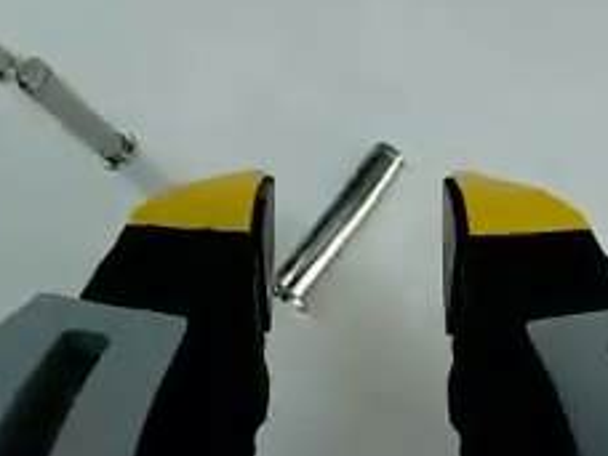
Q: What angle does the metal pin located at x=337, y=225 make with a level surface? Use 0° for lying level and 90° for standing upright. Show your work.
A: Ends: upper x=393, y=148; lower x=279, y=299
Axis, lower to upper (right, down, forward): x=0.59, y=-0.80, z=-0.02
Up: x=-0.22, y=-0.26, z=-0.94
Result: 5°
